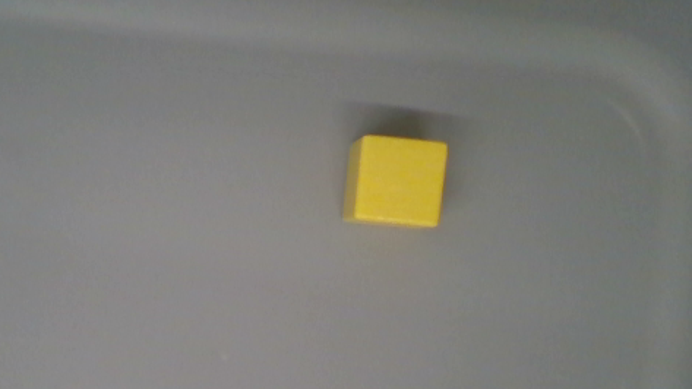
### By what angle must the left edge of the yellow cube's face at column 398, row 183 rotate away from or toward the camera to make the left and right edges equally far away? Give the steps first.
Normal (right, down, forward): [0.15, -0.03, -0.99]
Result: Turn it away from the camera by 12°

